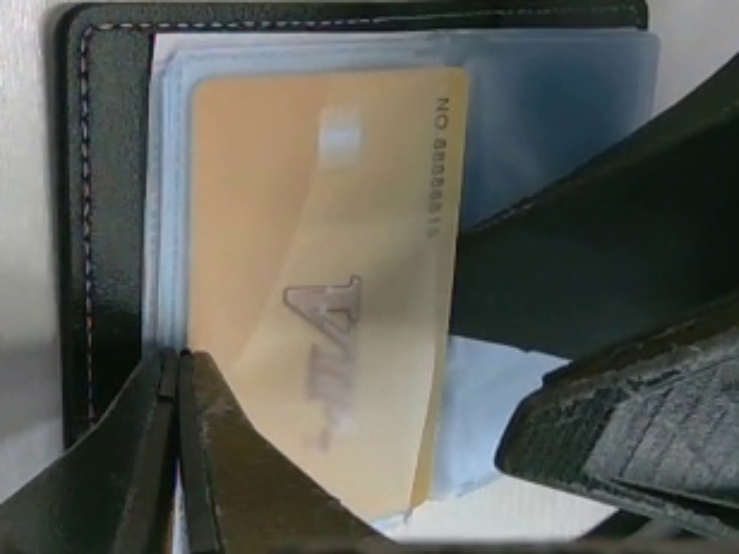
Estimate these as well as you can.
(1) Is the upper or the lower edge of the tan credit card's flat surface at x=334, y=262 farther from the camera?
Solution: lower
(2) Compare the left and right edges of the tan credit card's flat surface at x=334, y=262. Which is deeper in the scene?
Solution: right
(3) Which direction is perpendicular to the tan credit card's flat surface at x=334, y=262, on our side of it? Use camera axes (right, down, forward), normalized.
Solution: [0.67, 0.26, -0.69]
